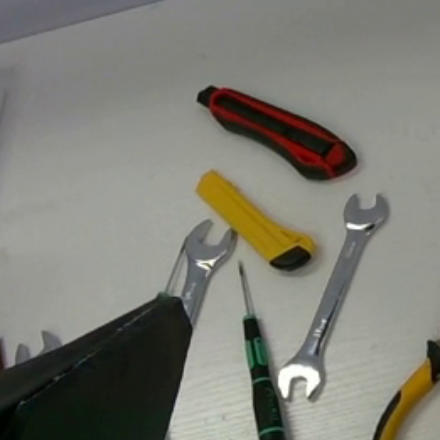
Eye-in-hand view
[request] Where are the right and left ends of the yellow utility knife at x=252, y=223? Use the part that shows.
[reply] x=303, y=268 and x=200, y=178
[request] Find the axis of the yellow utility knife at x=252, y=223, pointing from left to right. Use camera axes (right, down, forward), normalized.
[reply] x=0.54, y=0.50, z=-0.68
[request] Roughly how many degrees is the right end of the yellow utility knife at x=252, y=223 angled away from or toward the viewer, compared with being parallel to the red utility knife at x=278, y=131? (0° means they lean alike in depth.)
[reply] 6° toward.
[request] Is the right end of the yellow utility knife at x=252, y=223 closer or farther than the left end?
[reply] Closer.
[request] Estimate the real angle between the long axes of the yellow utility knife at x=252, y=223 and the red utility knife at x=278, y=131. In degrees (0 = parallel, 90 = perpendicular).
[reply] 10°.
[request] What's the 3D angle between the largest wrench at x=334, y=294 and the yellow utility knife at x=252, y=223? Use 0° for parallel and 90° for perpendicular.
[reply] 65°.
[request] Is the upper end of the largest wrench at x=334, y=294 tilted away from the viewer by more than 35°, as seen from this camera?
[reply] No.
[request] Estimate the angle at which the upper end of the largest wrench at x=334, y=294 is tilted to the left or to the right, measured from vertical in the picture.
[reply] 21° right.
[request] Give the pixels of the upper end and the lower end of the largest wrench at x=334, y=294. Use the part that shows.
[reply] x=373, y=192 and x=293, y=401
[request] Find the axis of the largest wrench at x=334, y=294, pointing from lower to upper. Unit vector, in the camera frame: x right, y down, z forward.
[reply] x=0.41, y=-0.86, z=0.32
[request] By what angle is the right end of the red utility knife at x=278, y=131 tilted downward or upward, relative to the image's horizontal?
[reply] 27° down.
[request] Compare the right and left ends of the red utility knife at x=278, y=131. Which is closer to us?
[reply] Right.
